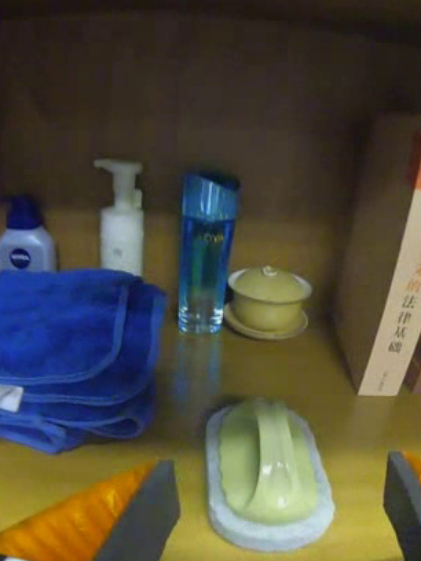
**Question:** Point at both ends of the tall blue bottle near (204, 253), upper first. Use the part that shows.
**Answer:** (211, 173) and (199, 334)

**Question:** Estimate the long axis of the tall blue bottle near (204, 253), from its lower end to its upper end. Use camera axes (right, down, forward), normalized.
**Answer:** x=0.06, y=-0.89, z=-0.46

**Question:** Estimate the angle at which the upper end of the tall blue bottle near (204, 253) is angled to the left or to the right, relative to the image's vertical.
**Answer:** to the right by 4 degrees

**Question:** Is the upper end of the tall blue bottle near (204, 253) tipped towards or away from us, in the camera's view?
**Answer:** towards us

